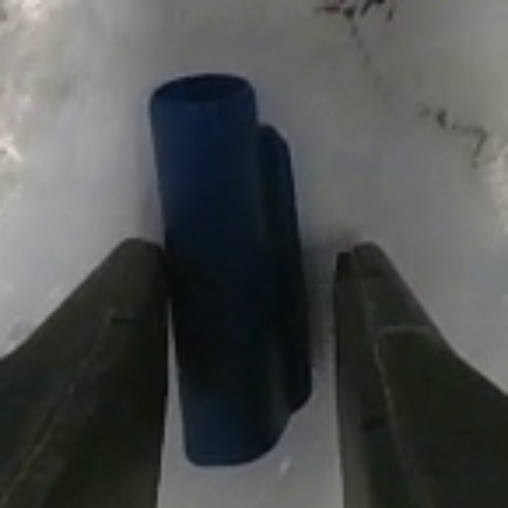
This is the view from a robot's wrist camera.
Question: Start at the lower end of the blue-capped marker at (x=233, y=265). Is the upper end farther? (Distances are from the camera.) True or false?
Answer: False.

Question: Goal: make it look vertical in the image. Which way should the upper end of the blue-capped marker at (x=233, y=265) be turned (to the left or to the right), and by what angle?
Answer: Turn it 7 degrees to the right.

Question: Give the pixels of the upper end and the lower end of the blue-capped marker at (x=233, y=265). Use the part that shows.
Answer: (x=209, y=74) and (x=258, y=461)

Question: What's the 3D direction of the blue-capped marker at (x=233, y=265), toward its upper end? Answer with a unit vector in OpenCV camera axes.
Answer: (-0.11, -0.91, -0.40)

